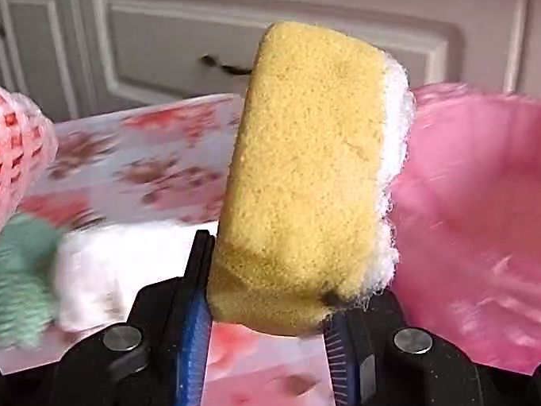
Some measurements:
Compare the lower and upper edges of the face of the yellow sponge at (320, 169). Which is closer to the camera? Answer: Lower.
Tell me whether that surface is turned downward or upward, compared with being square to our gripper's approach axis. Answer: Up.
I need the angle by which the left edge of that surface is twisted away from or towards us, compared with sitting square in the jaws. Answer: 7 degrees towards.
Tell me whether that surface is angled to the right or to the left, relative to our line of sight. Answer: Right.
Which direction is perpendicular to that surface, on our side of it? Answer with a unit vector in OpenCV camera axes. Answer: x=0.14, y=-0.18, z=-0.97
